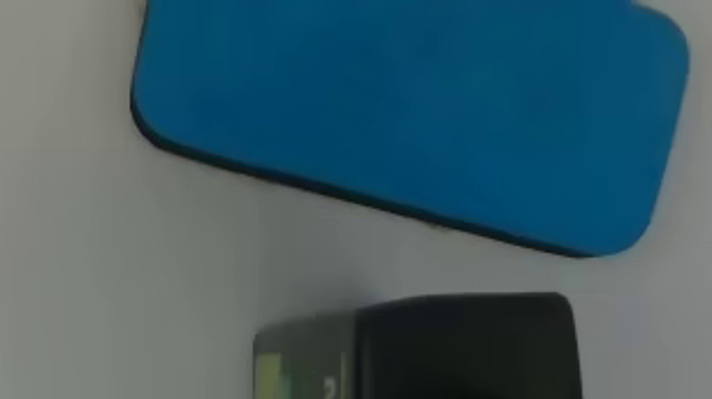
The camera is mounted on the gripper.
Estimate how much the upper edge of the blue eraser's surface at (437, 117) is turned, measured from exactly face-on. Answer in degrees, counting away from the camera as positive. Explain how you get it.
Normal (right, down, forward): [0.24, -0.04, -0.97]
Result: 6
